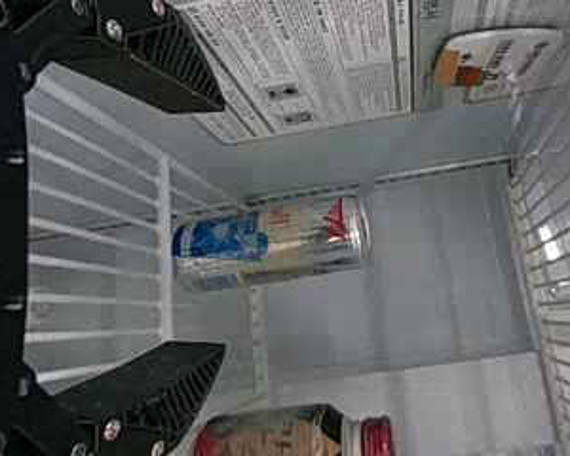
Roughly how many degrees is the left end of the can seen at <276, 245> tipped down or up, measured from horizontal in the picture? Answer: Down by 9°
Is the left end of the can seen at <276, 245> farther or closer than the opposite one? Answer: Farther
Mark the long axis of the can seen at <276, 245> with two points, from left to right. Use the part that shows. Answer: <174, 261> and <369, 230>
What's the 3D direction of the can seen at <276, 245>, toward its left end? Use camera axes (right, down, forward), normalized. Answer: (-0.95, 0.16, 0.25)
